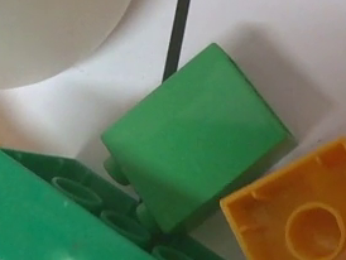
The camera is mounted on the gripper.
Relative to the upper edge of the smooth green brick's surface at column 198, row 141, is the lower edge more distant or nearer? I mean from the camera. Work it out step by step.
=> Normal (right, down, forward): [-0.40, -0.16, -0.90]
Result: Nearer.
